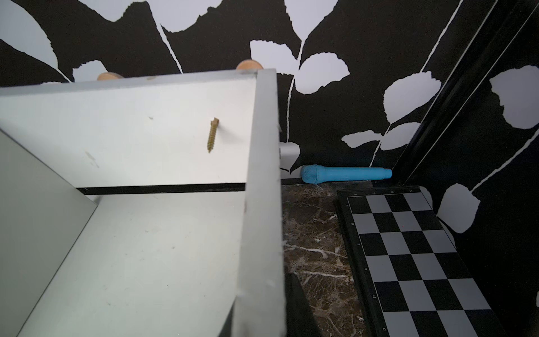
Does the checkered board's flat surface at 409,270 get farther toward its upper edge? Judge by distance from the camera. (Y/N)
Y

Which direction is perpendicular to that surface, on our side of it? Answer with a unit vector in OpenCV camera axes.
[-0.07, -0.65, -0.76]

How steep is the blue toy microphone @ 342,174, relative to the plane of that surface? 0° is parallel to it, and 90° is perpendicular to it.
8°

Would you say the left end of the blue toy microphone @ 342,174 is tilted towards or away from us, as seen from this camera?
towards us

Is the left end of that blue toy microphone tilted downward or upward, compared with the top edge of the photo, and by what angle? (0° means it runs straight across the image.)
0°

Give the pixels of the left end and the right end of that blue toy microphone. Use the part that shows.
301,174 and 392,173

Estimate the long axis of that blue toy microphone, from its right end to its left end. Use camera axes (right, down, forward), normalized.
[-1.00, 0.01, -0.10]

